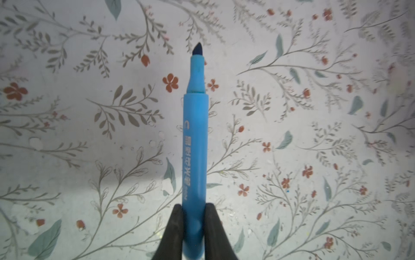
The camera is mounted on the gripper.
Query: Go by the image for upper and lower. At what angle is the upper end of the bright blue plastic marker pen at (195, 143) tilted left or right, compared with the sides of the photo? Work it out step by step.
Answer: Ends: upper (197, 42); lower (193, 259)
Result: Right by 1 degree.
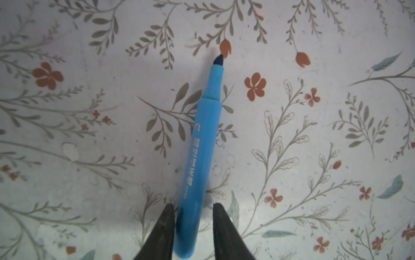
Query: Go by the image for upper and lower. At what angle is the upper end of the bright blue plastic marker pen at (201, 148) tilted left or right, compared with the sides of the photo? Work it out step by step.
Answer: Ends: upper (219, 54); lower (180, 257)
Result: Right by 11 degrees.
